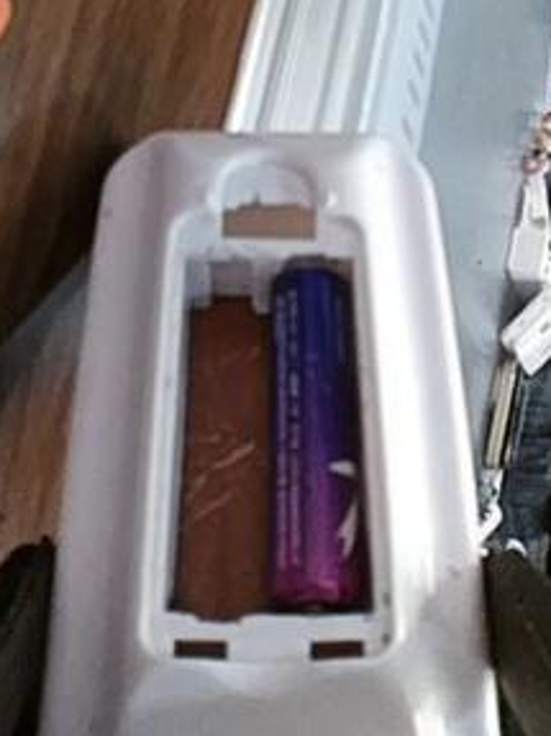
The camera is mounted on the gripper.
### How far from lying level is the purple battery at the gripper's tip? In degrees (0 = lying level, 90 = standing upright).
18°

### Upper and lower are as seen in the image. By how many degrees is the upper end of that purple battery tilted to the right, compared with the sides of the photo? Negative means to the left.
0

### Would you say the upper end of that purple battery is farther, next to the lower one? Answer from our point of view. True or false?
true

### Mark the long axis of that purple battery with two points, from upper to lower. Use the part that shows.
(318,270) and (316,609)

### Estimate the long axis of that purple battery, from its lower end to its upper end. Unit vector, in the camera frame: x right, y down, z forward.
[0.03, -0.88, 0.47]

